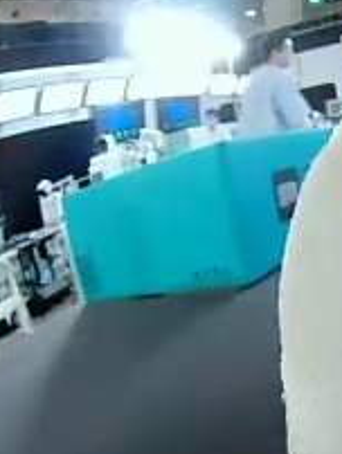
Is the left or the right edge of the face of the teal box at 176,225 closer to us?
Right
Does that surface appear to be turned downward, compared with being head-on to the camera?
Yes
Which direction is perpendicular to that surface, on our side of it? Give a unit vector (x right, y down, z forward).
[-0.67, 0.27, -0.70]
